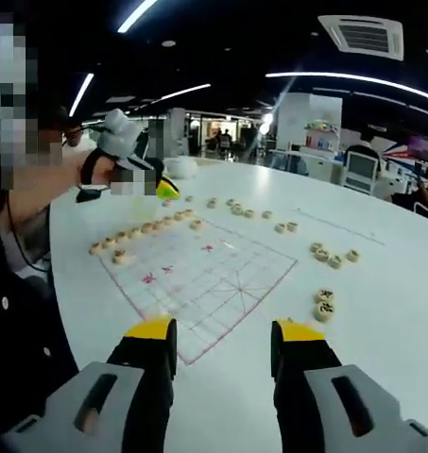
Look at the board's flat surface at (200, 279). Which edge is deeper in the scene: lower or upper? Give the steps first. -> Normal (right, down, forward): x=0.01, y=-0.90, z=-0.44
Result: The upper edge
